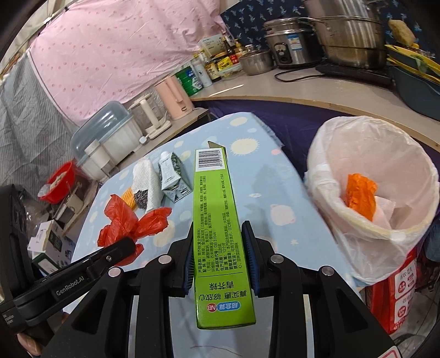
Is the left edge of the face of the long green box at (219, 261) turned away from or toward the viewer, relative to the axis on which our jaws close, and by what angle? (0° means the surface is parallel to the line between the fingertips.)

Away by 3 degrees

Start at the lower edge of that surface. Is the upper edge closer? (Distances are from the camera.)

Nope

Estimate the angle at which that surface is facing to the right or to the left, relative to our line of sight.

Left by 3 degrees

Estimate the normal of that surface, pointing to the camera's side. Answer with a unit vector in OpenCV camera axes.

(-0.05, -0.70, -0.71)

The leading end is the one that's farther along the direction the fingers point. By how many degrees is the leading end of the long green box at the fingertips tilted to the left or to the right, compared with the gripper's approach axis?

Left by 6 degrees

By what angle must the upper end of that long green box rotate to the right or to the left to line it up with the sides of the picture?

Turn it right by 5 degrees

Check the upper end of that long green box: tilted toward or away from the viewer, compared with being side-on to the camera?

Away

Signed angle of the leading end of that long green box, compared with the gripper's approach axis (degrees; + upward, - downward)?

32

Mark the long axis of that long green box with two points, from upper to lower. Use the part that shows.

(209, 141) and (226, 328)

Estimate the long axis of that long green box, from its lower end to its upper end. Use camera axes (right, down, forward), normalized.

(-0.09, -0.71, 0.70)

